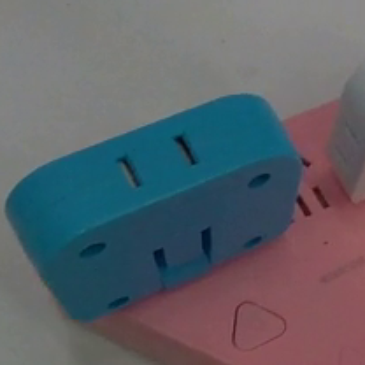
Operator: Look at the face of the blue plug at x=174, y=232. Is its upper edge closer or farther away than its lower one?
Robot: closer
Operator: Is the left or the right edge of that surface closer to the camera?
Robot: the left edge
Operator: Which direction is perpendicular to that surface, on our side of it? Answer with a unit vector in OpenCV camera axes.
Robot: (0.42, 0.79, -0.44)
